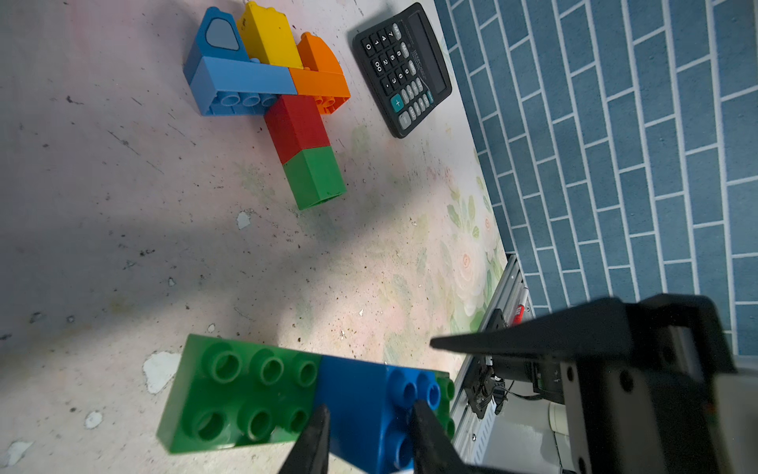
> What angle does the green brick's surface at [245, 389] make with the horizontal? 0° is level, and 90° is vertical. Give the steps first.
Normal (right, down, forward): [0.69, -0.18, -0.71]
Up: [0.74, -0.17, -0.65]
Result: 4 degrees
